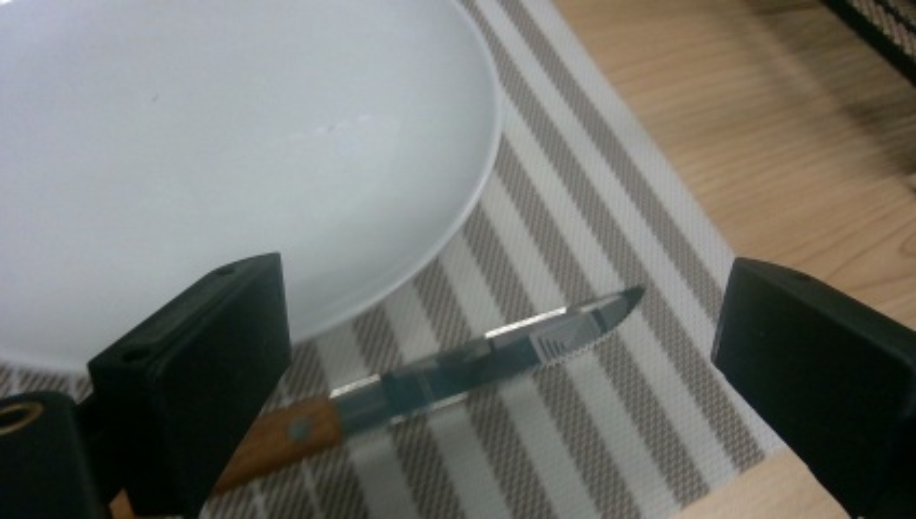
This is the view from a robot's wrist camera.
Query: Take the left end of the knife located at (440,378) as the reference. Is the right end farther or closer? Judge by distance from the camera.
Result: Farther.
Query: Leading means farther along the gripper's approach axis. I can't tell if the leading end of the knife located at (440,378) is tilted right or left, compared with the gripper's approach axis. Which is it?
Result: Right.
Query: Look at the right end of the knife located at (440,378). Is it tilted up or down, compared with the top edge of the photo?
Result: Up.
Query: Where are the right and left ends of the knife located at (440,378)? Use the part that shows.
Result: (646,296) and (209,469)
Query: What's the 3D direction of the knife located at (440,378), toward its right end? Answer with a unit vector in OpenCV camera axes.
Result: x=0.90, y=-0.27, z=0.35
